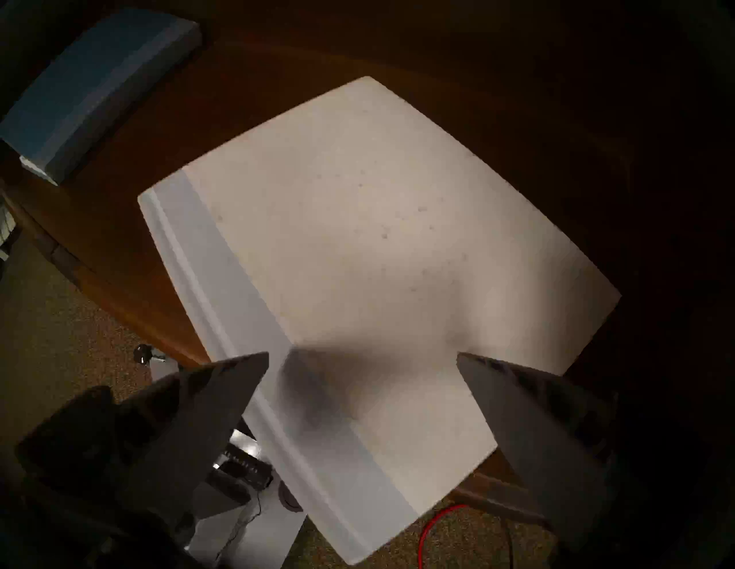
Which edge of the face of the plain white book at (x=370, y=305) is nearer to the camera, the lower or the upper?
lower
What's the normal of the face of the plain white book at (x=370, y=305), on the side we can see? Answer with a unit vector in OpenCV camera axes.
(0.00, -0.36, -0.93)
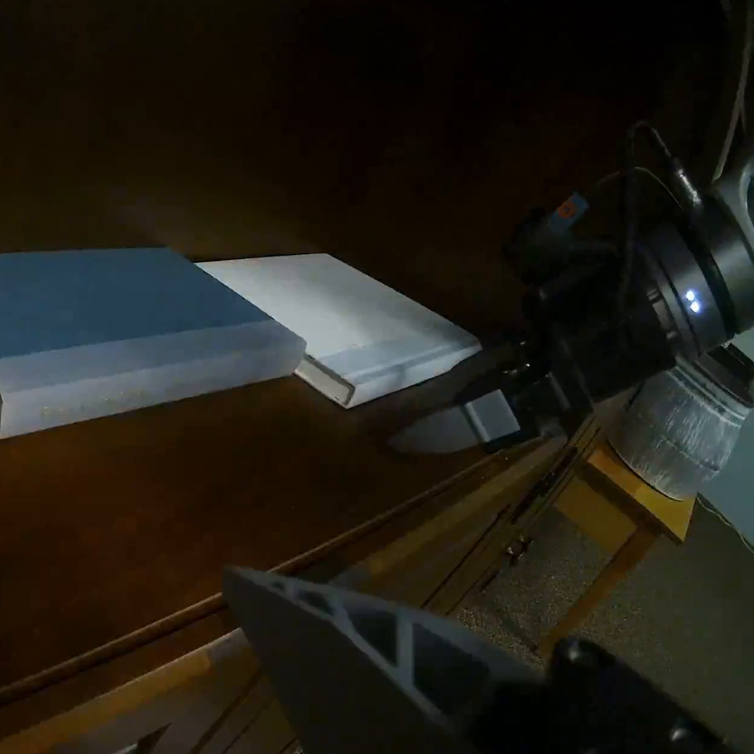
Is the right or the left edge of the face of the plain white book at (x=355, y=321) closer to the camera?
left
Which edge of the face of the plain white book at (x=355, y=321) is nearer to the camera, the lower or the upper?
lower
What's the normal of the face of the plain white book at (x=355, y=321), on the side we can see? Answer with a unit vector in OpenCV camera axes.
(0.43, -0.82, -0.39)
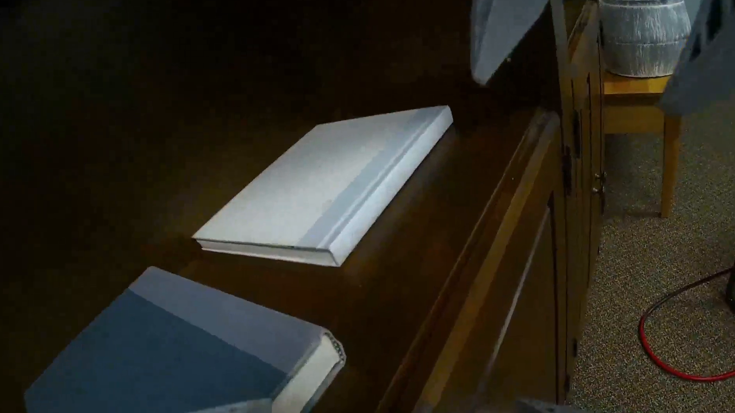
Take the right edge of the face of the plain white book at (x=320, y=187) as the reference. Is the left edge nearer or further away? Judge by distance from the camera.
further away
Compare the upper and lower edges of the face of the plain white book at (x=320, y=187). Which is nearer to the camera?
lower
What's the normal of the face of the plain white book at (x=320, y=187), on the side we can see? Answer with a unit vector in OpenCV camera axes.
(-0.35, -0.81, -0.48)
